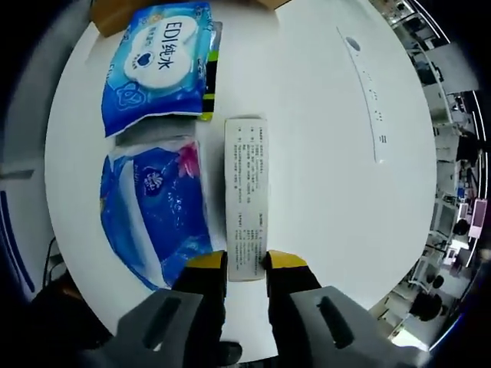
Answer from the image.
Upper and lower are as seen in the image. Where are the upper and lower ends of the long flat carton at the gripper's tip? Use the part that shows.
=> (246, 117) and (246, 282)
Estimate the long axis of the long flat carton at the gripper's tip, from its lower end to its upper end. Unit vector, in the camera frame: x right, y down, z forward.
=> (0.00, -1.00, -0.09)
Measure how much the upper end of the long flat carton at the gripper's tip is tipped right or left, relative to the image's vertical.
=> 0°
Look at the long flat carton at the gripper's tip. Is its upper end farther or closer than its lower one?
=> Closer
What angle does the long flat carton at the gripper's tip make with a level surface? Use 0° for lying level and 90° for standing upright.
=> 0°
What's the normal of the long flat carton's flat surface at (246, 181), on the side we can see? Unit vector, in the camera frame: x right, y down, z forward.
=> (0.05, 0.11, -0.99)
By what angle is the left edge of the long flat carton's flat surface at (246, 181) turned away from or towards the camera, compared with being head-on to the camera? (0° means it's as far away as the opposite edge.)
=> Towards by 3°
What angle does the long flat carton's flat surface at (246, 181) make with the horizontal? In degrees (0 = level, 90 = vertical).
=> 7°
